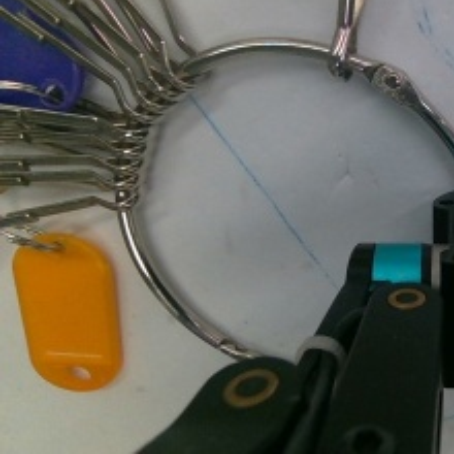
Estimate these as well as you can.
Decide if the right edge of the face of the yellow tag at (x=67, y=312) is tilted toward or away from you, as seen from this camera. toward me
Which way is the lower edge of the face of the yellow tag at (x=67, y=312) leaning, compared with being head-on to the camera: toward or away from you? away from me
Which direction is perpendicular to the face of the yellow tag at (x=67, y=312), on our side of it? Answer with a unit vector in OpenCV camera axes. x=-0.32, y=0.39, z=-0.87
